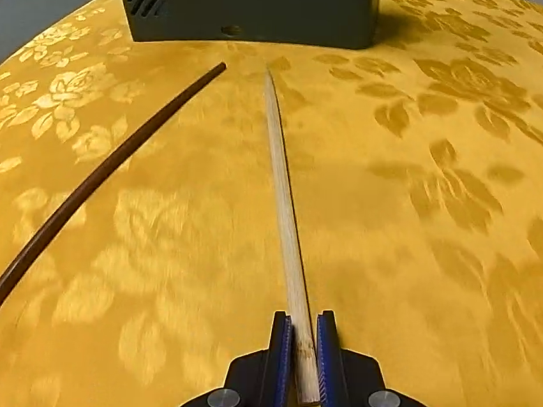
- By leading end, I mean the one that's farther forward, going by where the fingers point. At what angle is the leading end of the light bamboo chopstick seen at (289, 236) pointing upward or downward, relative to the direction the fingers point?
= Upward by 37°.
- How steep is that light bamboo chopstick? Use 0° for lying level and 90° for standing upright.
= 0°.
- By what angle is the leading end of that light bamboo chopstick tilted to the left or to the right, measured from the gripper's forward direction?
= To the left by 9°.
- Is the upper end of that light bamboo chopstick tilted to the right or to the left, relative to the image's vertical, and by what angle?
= To the left by 8°.
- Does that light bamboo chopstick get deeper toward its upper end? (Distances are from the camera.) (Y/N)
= Y
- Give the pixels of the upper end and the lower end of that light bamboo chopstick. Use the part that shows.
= (267, 68) and (313, 404)
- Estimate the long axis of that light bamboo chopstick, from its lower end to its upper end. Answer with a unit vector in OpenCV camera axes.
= x=-0.08, y=-0.73, z=0.68
